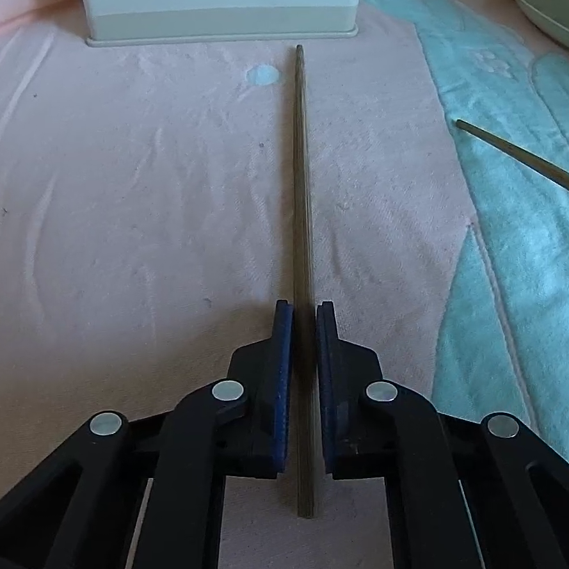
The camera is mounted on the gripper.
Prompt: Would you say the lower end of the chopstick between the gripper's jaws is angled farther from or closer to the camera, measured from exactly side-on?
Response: Closer.

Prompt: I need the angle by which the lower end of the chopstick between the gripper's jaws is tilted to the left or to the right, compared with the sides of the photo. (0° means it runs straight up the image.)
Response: 1 degree right.

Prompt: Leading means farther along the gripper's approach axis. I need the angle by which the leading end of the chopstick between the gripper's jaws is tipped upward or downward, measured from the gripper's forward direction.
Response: 38 degrees up.

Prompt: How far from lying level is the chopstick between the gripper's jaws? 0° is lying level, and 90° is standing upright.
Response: 0 degrees.

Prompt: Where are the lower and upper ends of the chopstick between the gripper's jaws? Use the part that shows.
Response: (x=308, y=518) and (x=299, y=45)

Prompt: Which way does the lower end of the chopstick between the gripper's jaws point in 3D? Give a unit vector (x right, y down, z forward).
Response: (-0.01, 0.90, -0.44)

